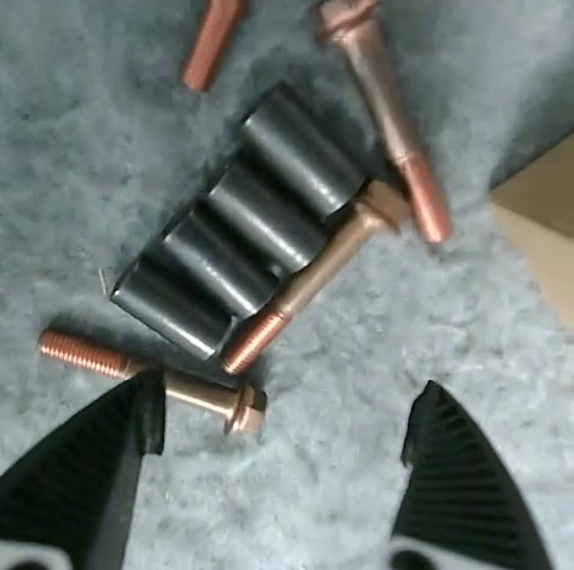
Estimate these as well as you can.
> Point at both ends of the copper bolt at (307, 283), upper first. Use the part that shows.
(394, 191) and (225, 370)
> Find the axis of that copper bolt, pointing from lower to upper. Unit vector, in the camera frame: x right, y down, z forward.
(0.66, -0.71, -0.24)
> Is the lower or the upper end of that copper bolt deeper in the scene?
lower
